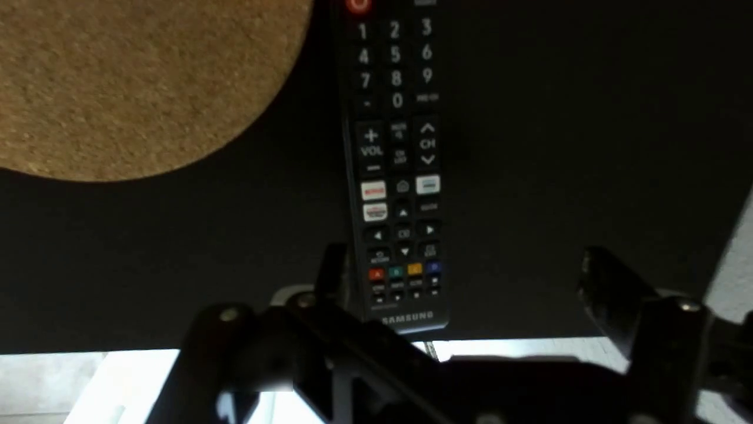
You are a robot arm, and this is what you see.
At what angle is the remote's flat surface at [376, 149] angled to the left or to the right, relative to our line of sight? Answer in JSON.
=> {"direction": "right", "degrees": 11}
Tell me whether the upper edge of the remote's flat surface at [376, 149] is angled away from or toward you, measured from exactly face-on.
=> toward
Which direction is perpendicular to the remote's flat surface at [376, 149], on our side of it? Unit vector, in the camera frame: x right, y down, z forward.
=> [0.19, 0.41, -0.89]
